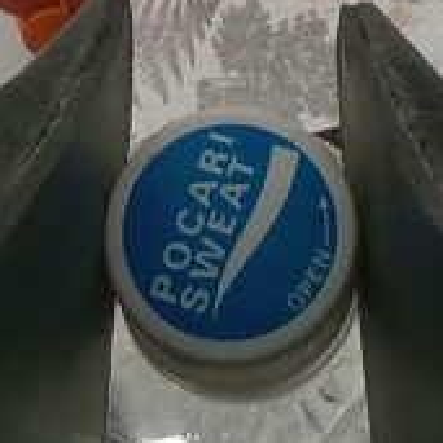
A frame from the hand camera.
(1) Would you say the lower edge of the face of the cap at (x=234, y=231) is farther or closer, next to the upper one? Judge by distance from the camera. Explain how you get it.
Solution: Normal (right, down, forward): x=-0.05, y=-0.28, z=-0.96
Result: closer
